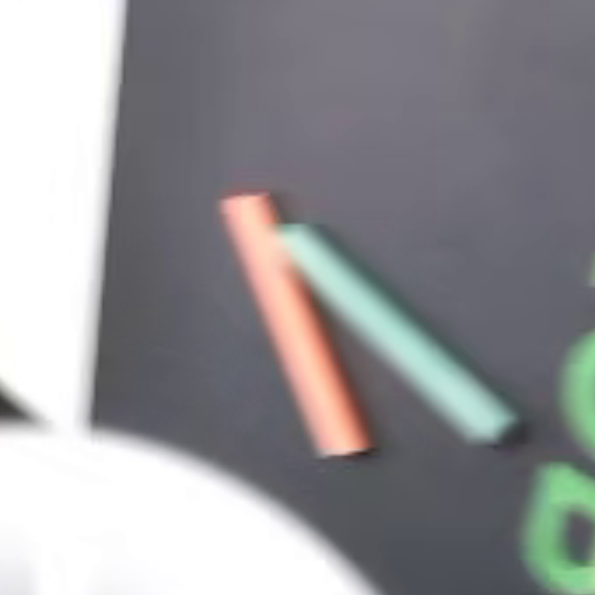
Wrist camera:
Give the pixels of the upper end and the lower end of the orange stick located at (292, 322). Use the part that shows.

(238, 194) and (348, 455)

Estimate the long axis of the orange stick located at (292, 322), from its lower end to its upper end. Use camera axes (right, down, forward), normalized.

x=-0.37, y=-0.93, z=0.06

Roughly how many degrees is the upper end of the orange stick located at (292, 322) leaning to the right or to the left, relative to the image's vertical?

23° left

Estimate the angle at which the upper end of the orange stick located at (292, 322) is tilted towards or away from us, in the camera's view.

2° away

